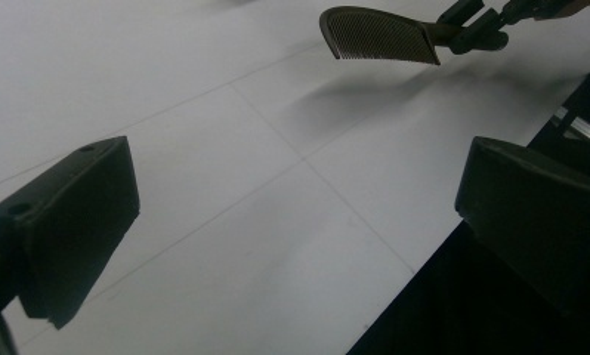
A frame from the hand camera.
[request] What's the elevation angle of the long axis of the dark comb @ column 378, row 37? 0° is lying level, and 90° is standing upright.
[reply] 8°
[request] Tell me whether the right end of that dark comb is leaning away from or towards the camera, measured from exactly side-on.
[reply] away
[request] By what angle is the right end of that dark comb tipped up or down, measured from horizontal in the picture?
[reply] 8° down
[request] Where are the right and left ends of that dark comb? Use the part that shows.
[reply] column 444, row 46 and column 317, row 29
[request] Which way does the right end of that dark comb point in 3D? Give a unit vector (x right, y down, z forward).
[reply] (0.88, -0.08, 0.46)
